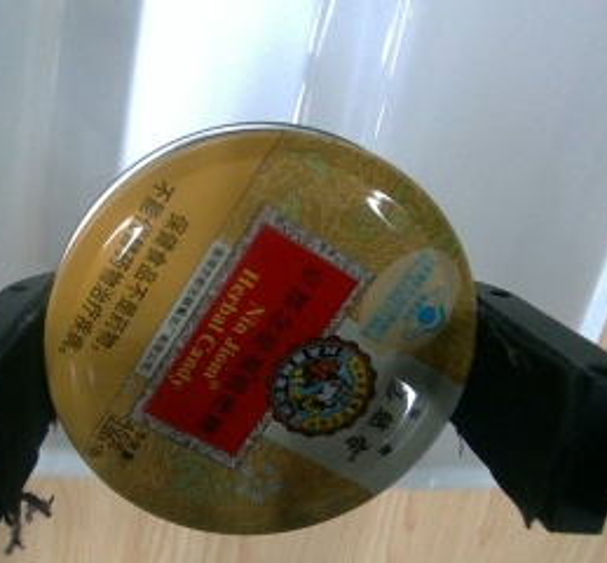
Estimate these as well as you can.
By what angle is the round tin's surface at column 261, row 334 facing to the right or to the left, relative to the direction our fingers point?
2 deg to the right
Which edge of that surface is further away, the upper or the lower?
the lower edge
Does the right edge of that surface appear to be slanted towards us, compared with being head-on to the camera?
no
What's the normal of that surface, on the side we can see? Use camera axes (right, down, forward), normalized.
[0.23, 0.28, -0.93]
